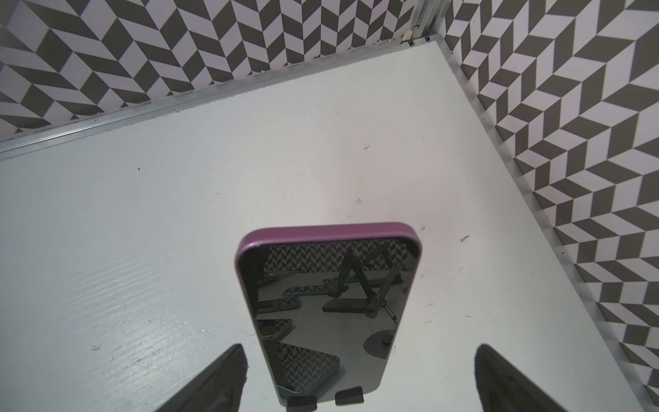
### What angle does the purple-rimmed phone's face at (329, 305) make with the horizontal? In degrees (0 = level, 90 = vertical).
52°

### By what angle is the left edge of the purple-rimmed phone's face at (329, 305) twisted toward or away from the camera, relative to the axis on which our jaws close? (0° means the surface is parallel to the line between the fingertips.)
10° toward

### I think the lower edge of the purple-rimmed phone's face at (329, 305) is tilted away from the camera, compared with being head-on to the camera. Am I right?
yes

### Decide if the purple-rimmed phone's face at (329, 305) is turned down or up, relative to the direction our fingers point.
down

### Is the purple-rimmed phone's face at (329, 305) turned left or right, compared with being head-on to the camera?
right

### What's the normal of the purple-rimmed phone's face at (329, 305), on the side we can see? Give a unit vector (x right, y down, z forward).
x=0.11, y=0.55, z=-0.83

